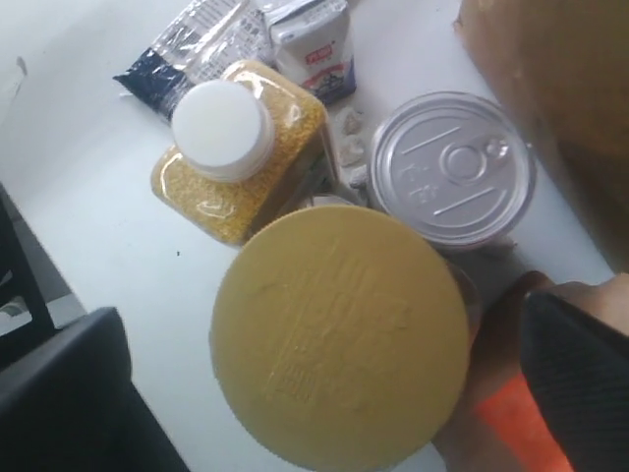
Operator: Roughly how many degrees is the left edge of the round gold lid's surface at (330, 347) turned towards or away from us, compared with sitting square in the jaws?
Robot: 7° away from us.
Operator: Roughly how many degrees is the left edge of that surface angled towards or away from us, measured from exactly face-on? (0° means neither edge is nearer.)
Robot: 4° away from us.
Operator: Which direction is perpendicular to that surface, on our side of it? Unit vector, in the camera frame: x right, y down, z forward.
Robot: (-0.10, -0.09, -0.99)
